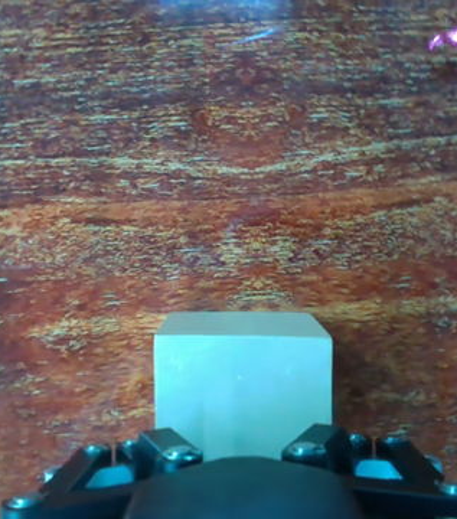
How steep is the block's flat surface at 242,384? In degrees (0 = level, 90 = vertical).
3°

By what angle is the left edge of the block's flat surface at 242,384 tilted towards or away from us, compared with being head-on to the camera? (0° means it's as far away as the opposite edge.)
Away from us by 1°

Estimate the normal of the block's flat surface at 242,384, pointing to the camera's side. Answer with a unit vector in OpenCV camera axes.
x=-0.05, y=0.01, z=-1.00

